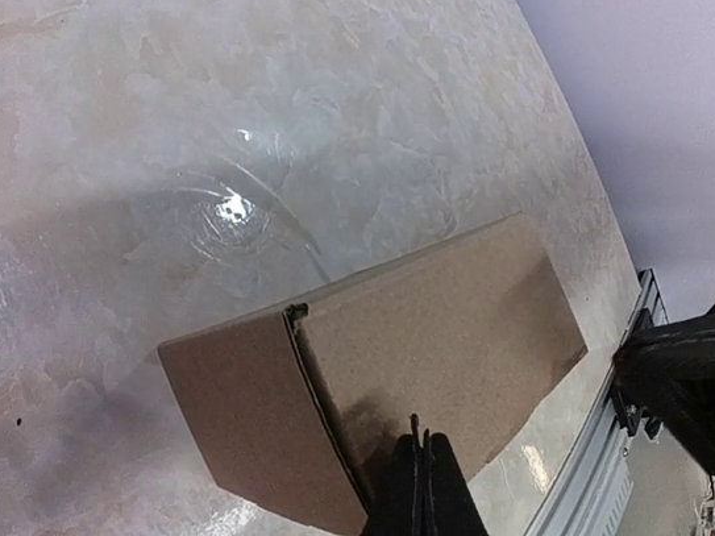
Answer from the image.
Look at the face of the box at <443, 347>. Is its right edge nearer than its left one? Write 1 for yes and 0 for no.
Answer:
0
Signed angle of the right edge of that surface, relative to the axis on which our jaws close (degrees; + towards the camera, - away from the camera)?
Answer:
-44
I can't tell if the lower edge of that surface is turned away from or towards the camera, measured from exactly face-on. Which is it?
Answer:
towards the camera
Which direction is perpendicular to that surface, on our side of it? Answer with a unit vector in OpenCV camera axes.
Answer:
x=0.60, y=-0.25, z=-0.76
